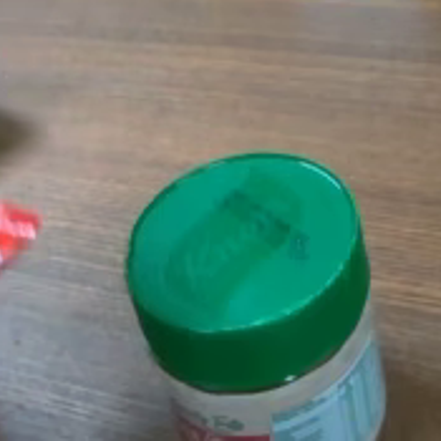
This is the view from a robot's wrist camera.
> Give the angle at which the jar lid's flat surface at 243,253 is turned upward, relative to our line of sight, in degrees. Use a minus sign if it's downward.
43
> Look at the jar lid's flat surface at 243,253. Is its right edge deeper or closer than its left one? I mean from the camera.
closer
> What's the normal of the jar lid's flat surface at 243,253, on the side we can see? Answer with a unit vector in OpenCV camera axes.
[-0.19, -0.70, -0.69]
